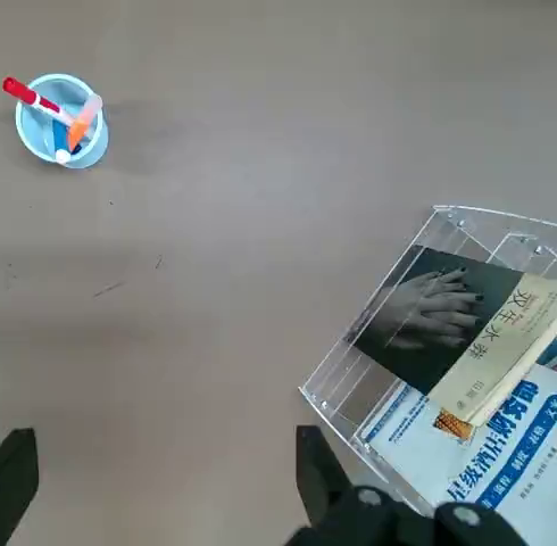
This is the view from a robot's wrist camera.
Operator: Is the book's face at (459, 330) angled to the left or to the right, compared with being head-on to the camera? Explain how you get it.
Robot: Normal (right, down, forward): x=-0.70, y=-0.54, z=-0.47
Result: To the left.
